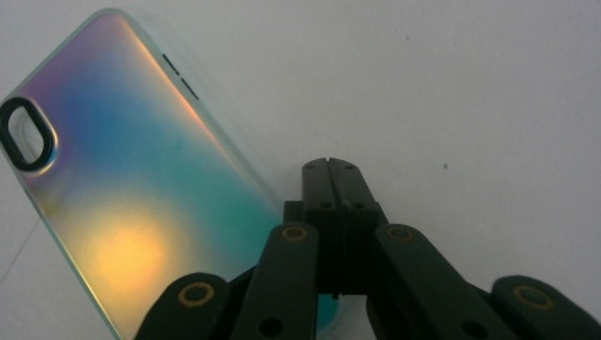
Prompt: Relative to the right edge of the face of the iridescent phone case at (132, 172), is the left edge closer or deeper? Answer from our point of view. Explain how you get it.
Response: Normal (right, down, forward): x=-0.13, y=-0.08, z=-0.99
Result: Deeper.

